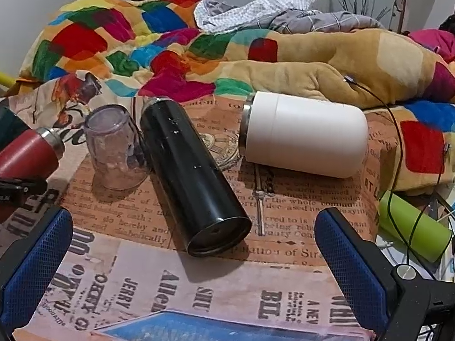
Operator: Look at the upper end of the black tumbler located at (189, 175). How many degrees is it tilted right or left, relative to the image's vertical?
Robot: left by 26 degrees
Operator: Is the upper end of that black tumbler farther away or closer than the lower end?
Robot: farther away
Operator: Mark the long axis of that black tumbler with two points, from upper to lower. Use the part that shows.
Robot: (153, 100) and (226, 250)
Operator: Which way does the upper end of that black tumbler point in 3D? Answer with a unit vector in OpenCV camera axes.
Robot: (-0.43, -0.69, 0.59)
